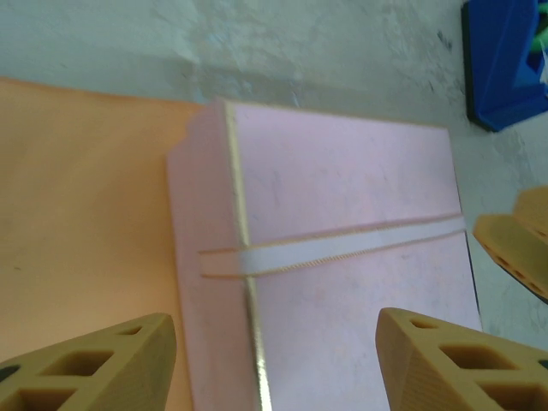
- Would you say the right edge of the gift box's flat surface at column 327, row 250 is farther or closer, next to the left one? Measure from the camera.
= Farther.
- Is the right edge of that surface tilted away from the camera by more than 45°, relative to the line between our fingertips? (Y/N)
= N
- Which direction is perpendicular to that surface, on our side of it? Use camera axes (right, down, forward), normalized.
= x=0.56, y=-0.12, z=-0.82
